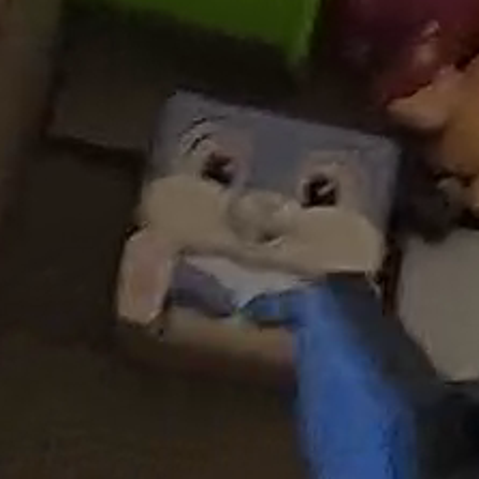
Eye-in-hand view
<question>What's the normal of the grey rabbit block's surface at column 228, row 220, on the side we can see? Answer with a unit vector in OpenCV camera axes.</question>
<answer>x=0.12, y=-0.32, z=-0.94</answer>
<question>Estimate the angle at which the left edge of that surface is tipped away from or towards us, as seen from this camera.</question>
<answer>7 deg towards</answer>
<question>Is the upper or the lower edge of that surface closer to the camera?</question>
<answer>lower</answer>
